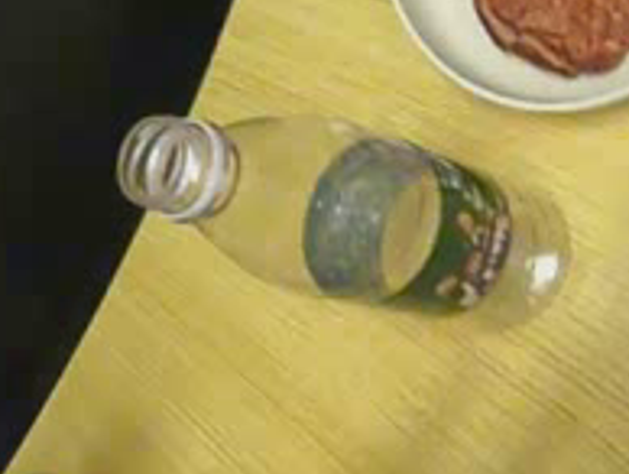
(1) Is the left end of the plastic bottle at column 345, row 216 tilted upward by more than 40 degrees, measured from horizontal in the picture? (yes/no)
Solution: No.
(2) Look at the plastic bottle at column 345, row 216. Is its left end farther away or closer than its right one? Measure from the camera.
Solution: Closer.
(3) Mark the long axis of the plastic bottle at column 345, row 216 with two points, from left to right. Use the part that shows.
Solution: column 123, row 149 and column 558, row 287
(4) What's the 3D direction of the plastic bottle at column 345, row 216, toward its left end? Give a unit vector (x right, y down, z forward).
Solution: [-0.73, -0.23, -0.64]
